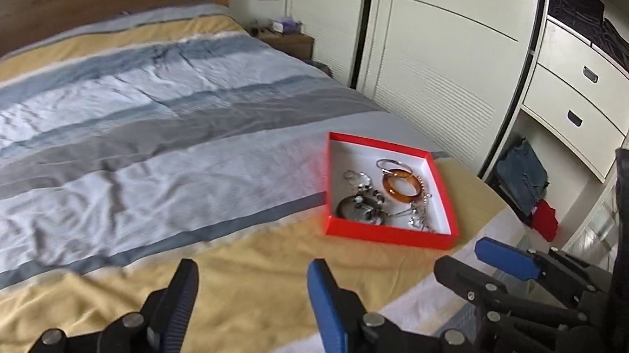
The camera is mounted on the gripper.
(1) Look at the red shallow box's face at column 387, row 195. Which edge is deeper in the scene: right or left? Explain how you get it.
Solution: Normal (right, down, forward): x=0.19, y=-0.73, z=-0.65
Result: the right edge
